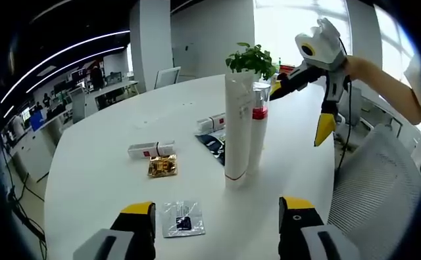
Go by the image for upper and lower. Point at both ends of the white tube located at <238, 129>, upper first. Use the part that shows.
<240, 71> and <234, 188>
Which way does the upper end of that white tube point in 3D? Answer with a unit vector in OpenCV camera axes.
[-0.04, -0.89, -0.45]
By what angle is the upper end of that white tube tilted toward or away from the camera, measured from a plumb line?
Away by 3 deg.
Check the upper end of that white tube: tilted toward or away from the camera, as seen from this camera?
Toward.
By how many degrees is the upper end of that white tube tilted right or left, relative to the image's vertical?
Right by 3 deg.
